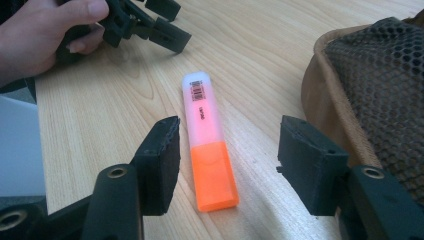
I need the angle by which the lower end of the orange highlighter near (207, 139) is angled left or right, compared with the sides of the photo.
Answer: Right by 10 deg.
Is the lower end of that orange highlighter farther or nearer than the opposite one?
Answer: Nearer.
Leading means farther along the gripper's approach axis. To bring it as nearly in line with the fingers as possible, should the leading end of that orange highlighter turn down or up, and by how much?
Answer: Turn it down by 33 deg.
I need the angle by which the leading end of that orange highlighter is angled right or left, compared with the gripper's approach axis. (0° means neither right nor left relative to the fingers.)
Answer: Left by 11 deg.
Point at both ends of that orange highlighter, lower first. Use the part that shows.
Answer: (219, 209) and (195, 72)
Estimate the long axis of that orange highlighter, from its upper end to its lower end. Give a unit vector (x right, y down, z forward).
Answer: x=0.16, y=0.77, z=-0.62
